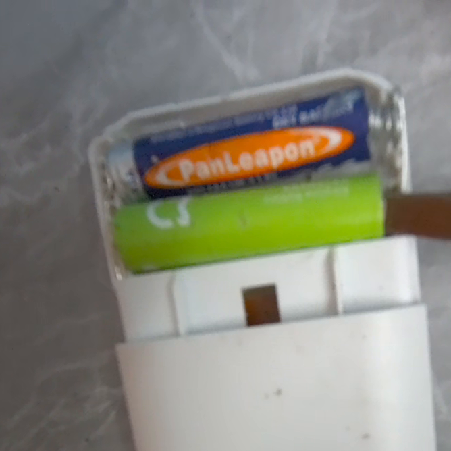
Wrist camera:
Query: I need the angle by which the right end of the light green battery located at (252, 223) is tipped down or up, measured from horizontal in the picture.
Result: 9 degrees up
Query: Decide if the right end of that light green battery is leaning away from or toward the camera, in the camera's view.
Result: toward
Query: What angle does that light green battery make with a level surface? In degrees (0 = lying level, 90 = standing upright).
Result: 3 degrees
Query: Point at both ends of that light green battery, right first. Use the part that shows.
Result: (383, 203) and (115, 244)
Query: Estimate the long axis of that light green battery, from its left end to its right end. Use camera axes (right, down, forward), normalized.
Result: (0.96, -0.17, -0.24)
